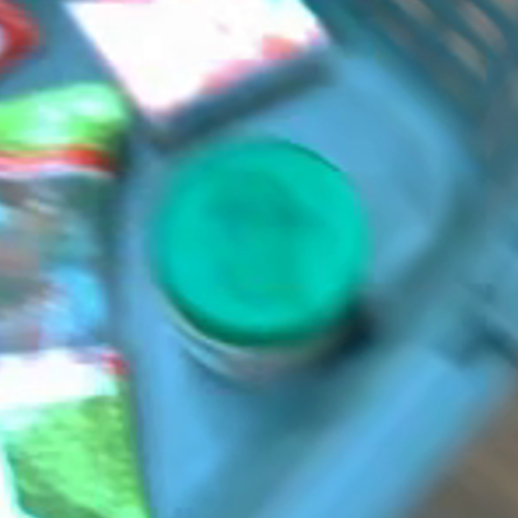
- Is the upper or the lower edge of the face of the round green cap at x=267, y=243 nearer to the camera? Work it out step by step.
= Normal (right, down, forward): [-0.05, -0.29, -0.96]
Result: Lower
